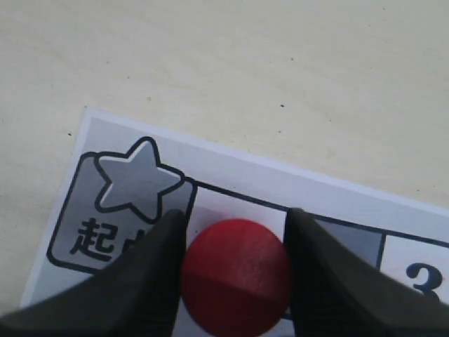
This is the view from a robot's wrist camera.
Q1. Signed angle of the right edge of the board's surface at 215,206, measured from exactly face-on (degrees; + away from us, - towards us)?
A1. 6

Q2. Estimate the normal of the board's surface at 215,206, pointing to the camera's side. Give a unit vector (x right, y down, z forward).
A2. (0.13, -0.11, -0.98)

